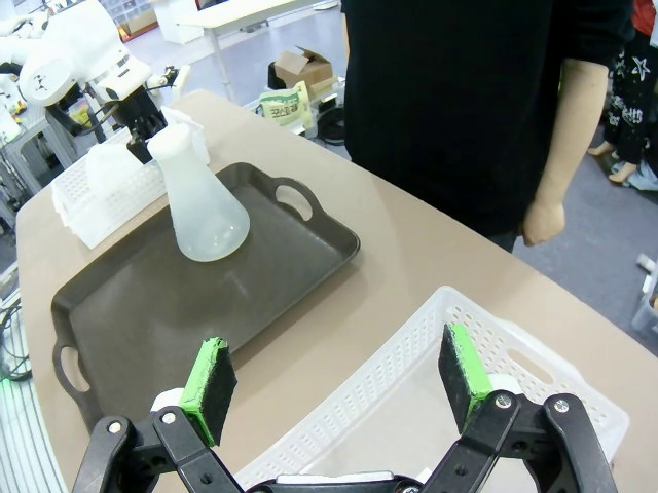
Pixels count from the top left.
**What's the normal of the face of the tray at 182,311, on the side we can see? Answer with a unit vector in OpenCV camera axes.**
x=-0.14, y=-0.64, z=-0.75

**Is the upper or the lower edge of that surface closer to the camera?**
The lower edge

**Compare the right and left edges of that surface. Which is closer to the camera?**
The right edge

